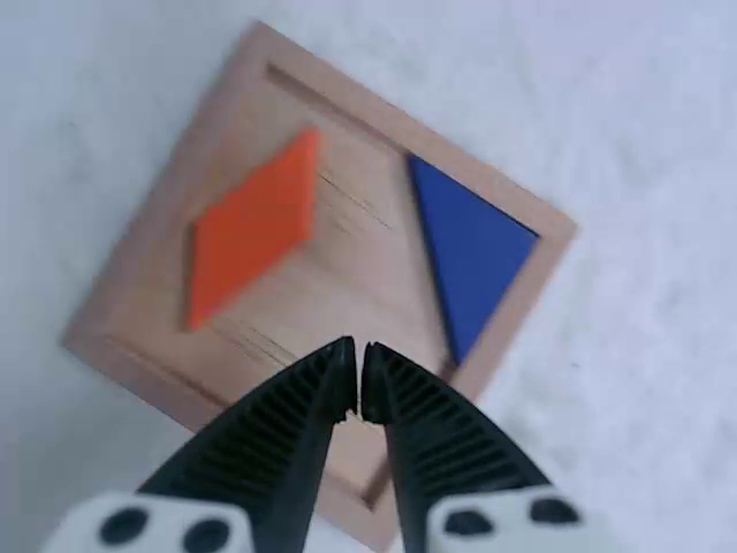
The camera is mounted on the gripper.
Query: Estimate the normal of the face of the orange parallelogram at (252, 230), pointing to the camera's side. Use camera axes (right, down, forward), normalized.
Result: (0.01, -0.02, -1.00)
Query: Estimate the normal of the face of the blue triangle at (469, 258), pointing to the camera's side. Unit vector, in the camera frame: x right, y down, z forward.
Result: (-0.11, 0.04, -0.99)
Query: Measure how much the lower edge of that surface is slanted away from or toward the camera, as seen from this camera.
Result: 0°
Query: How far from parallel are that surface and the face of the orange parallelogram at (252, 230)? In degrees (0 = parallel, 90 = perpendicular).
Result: 8°
